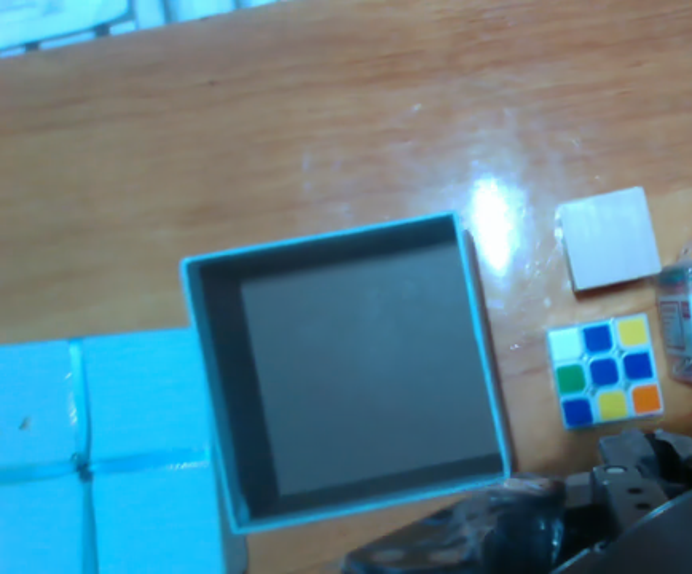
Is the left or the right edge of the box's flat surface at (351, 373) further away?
the left edge
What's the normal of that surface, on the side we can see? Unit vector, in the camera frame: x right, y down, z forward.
(-0.23, -0.03, -0.97)
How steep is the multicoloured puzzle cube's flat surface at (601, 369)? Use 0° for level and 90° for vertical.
4 deg
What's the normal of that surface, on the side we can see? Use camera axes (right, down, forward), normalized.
(-0.20, 0.02, -0.98)
